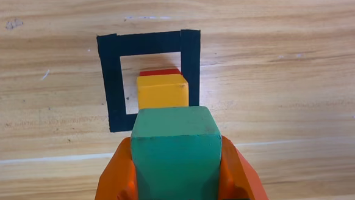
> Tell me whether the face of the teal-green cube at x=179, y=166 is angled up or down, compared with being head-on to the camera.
down
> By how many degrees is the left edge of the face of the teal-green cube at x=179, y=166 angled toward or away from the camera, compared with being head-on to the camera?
4° toward the camera
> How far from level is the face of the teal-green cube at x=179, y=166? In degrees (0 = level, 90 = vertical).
4°
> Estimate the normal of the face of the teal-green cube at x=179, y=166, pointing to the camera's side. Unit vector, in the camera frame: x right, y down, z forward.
x=0.06, y=0.23, z=-0.97
